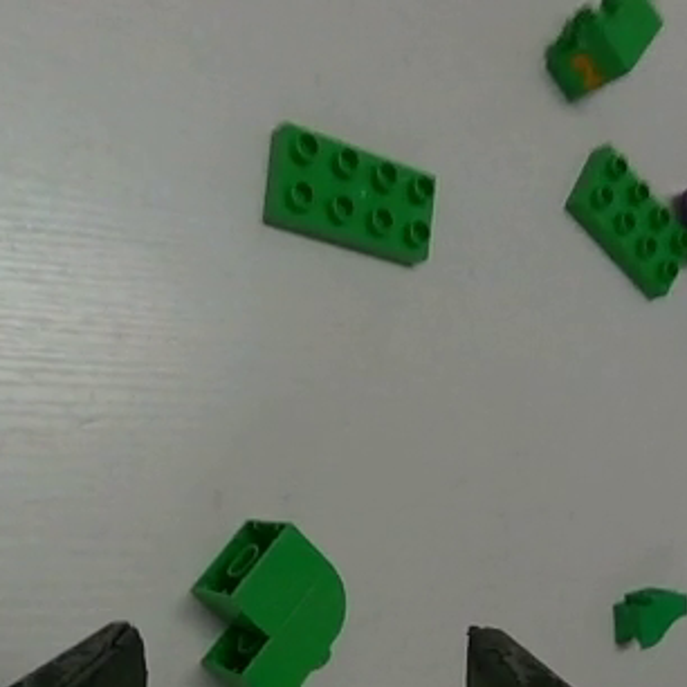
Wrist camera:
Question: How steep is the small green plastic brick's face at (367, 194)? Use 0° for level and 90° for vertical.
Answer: 1 degree

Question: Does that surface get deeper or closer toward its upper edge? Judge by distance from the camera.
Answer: deeper

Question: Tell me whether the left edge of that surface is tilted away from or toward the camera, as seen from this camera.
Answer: toward

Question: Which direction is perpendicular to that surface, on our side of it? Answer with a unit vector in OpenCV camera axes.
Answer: [0.52, -0.13, -0.85]

